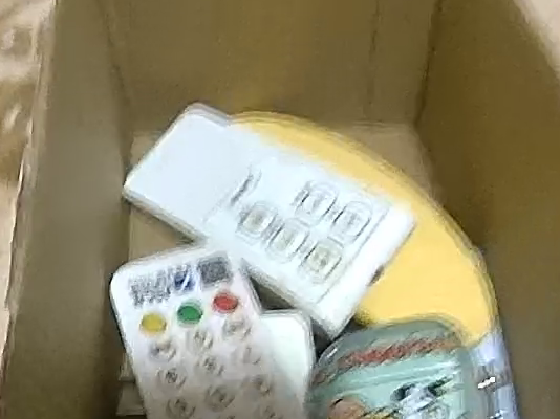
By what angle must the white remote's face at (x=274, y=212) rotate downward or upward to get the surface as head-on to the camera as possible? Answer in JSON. {"turn": "down", "degrees": 35}
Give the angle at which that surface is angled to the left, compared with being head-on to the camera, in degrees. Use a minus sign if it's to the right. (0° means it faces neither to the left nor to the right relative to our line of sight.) 15
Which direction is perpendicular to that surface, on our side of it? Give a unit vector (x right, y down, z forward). (-0.20, -0.56, -0.81)
